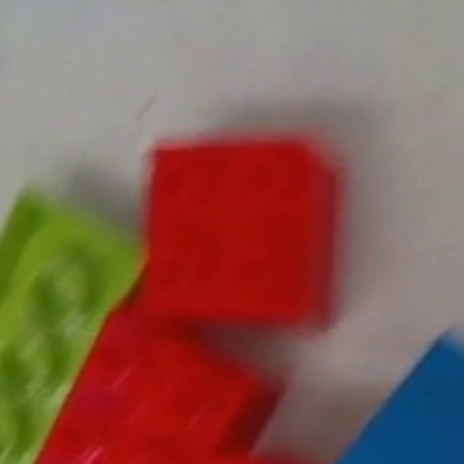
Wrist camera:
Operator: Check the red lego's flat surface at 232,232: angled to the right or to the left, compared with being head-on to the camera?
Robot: left
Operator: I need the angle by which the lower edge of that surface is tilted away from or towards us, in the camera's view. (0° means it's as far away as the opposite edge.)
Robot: 13 deg towards
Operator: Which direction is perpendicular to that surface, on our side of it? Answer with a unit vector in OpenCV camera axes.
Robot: [-0.40, -0.20, -0.89]
